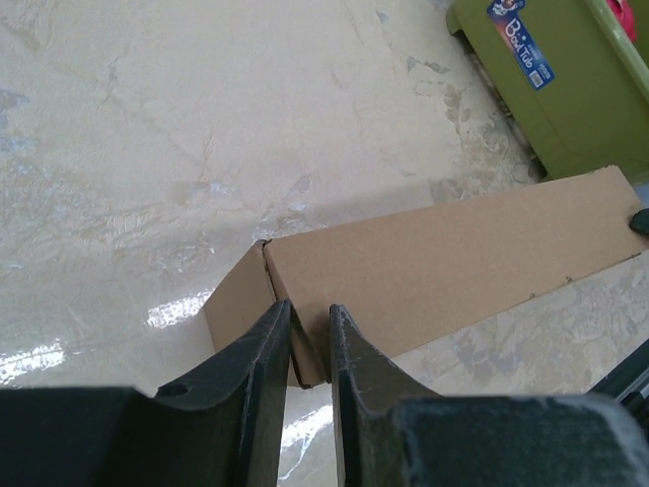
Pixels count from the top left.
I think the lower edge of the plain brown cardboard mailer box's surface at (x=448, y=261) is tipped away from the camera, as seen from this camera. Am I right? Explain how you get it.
Normal (right, down, forward): (0.33, -0.42, -0.85)
Result: No.
